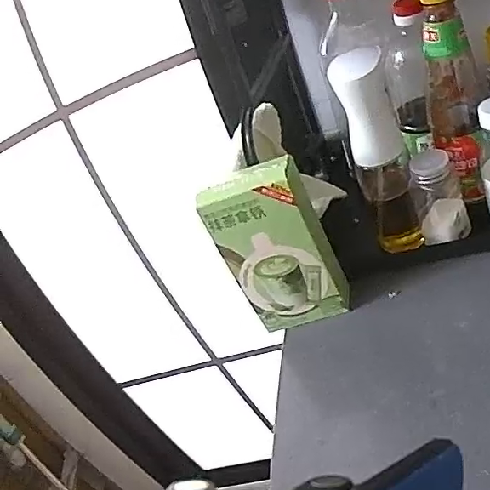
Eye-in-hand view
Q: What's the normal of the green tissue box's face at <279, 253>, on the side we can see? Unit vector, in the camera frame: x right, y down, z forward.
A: x=-0.16, y=0.63, z=-0.76
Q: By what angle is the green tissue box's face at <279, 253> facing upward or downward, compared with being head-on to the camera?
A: 40° down
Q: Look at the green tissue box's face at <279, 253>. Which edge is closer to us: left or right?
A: right
